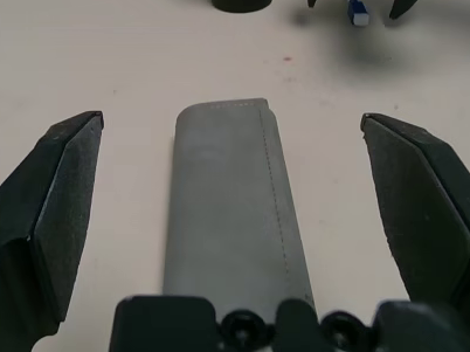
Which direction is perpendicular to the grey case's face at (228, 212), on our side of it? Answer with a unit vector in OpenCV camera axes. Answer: (-0.05, -0.68, -0.73)
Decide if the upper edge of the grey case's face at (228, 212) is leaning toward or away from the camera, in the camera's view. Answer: away
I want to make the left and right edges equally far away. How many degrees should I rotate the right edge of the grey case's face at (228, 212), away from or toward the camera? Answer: turn it away from the camera by 4 degrees
